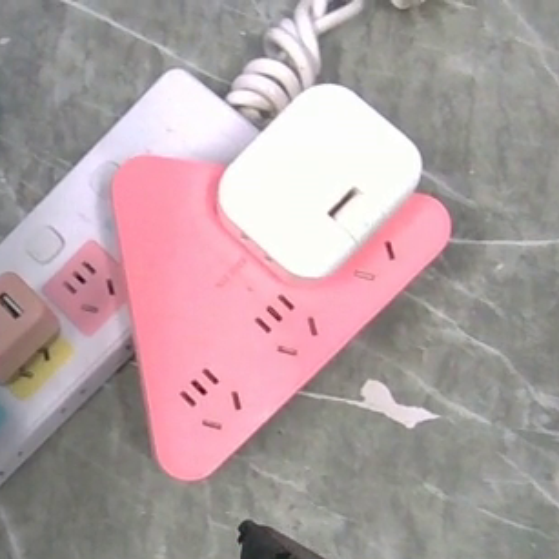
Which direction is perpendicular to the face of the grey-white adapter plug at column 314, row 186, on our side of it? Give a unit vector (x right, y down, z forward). (0.11, -0.21, -0.97)
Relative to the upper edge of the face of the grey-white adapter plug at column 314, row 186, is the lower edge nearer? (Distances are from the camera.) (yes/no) Yes.
